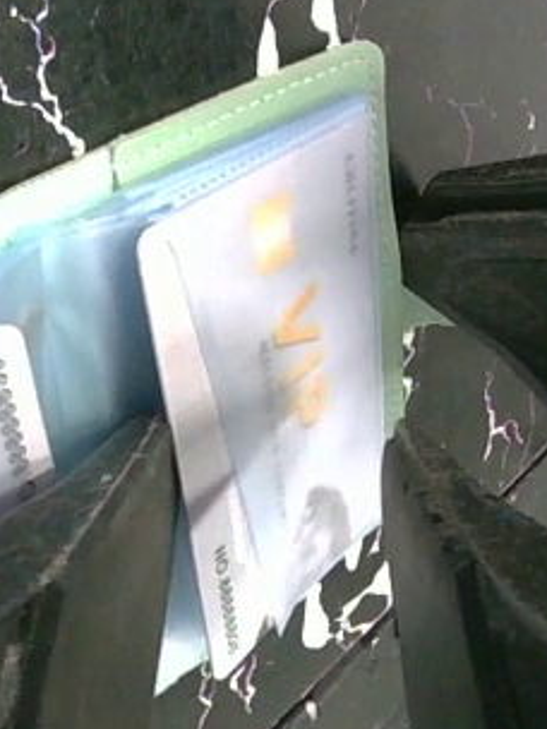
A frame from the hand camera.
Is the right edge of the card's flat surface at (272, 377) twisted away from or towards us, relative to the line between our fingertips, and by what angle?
away from us by 50 degrees
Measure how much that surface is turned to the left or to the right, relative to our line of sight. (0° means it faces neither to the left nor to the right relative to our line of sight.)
to the right by 52 degrees
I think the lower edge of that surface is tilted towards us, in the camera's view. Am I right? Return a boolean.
false
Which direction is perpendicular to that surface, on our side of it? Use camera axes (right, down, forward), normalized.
x=0.75, y=0.30, z=-0.59
